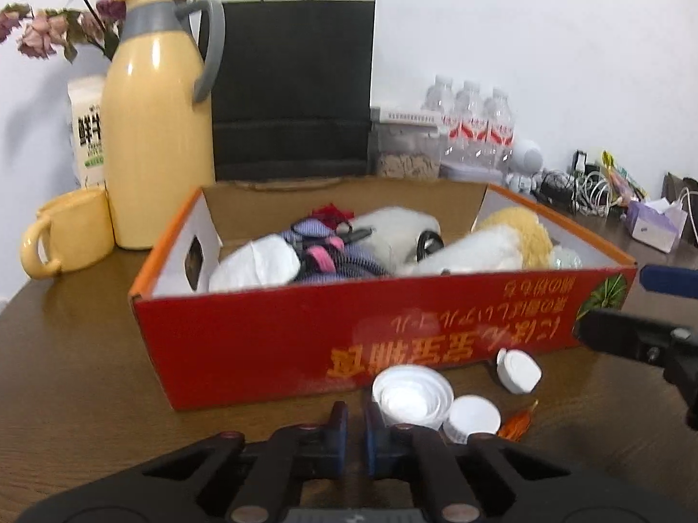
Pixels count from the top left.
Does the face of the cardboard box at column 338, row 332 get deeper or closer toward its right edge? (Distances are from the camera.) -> Deeper
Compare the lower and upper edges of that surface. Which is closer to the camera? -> Upper
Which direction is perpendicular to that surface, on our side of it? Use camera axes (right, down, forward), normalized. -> [0.24, 0.46, -0.86]
